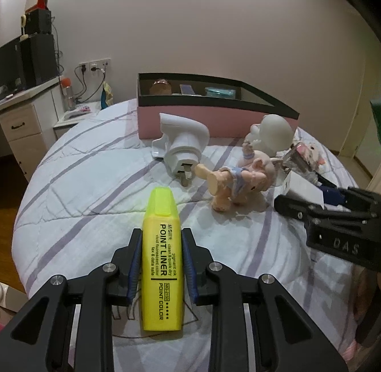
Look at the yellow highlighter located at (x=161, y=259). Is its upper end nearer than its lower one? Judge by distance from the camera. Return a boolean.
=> False
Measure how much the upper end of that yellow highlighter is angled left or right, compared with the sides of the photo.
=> Left by 1 degree.
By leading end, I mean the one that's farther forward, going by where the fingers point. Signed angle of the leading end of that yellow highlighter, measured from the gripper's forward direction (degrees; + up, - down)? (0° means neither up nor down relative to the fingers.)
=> 37
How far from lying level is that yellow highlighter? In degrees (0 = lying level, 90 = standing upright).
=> 8 degrees.
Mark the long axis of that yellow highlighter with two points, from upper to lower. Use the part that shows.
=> (x=160, y=187) and (x=162, y=330)
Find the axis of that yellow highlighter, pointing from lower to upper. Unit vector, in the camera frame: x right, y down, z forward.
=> x=-0.11, y=-0.79, z=0.61
